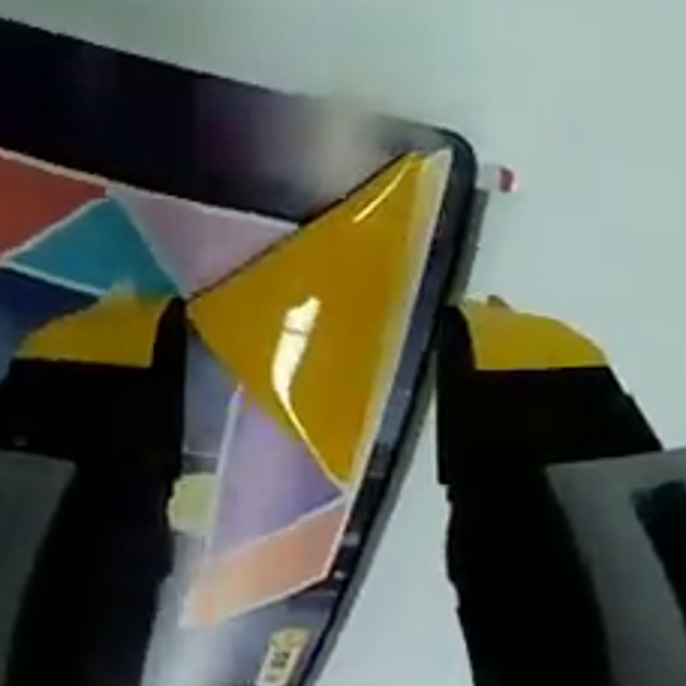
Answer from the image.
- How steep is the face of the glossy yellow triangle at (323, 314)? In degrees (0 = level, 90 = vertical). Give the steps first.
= Normal (right, down, forward): [0.20, 0.41, -0.89]
Up: [0.18, 0.43, -0.88]
Result: 2°
